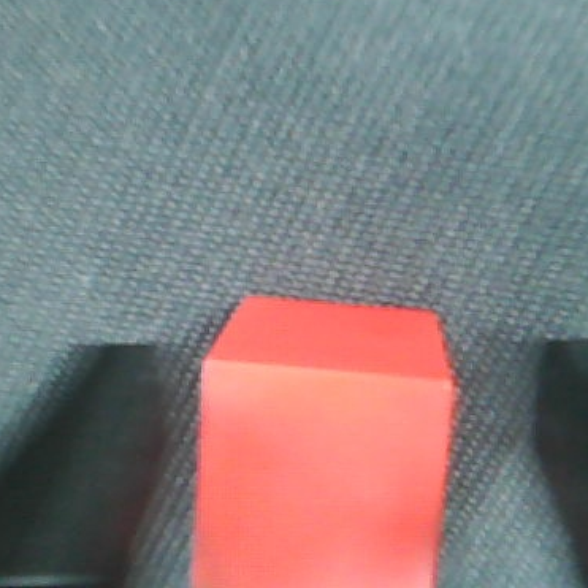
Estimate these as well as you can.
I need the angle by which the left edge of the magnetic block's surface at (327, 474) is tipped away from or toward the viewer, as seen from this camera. 3 degrees away from the viewer
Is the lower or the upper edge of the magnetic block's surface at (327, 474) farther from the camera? The lower edge
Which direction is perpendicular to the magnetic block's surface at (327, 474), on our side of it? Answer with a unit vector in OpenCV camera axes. x=-0.09, y=0.23, z=-0.97
